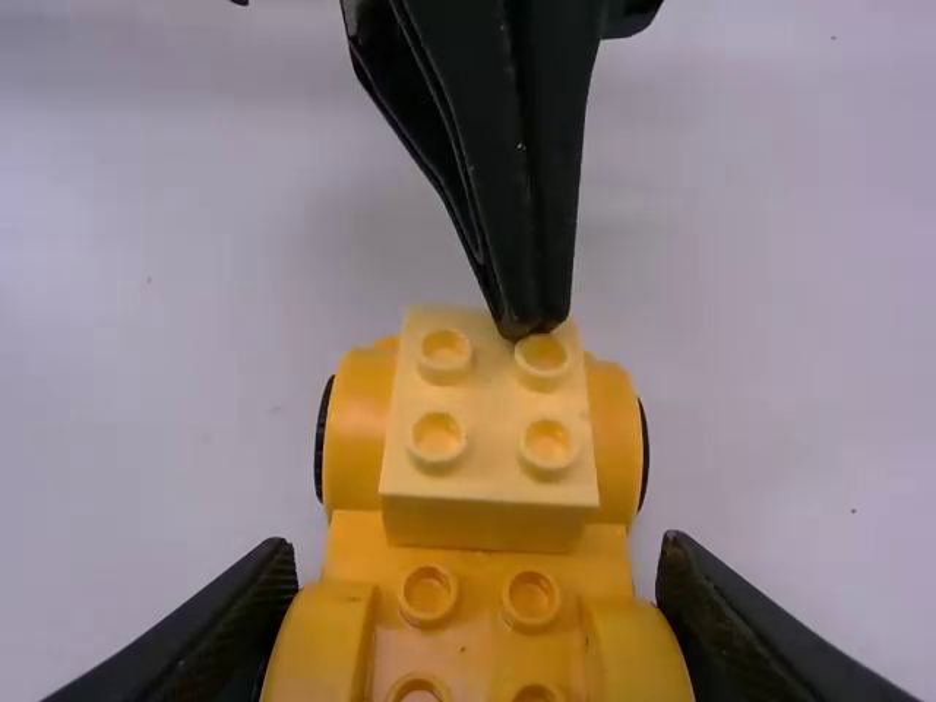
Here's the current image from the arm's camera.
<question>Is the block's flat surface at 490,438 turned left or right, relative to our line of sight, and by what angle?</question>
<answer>right by 4 degrees</answer>
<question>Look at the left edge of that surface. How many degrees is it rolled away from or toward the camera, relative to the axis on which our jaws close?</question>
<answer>toward by 2 degrees</answer>
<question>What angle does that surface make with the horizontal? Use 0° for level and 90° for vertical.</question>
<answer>11 degrees</answer>
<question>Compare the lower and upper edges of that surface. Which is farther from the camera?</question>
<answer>upper</answer>
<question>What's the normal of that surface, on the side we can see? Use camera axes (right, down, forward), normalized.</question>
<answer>x=0.03, y=-0.51, z=-0.86</answer>
